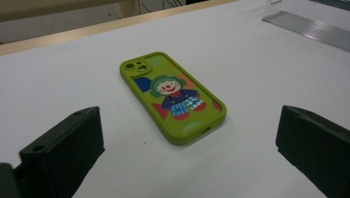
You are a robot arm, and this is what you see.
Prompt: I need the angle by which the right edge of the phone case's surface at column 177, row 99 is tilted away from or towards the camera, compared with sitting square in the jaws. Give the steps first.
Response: Normal (right, down, forward): x=0.02, y=-0.70, z=-0.71
Line between the fingertips: x=1.00, y=0.00, z=0.00
Result: Away from the camera by 1 degree

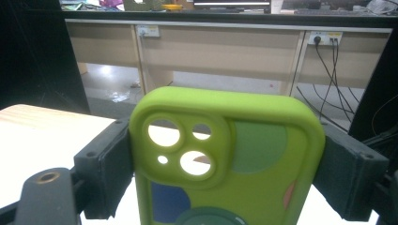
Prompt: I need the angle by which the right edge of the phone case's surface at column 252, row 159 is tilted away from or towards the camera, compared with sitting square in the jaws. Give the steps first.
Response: Normal (right, down, forward): x=-0.10, y=0.30, z=-0.95
Line between the fingertips: x=1.00, y=0.01, z=0.01
Result: Towards the camera by 6 degrees

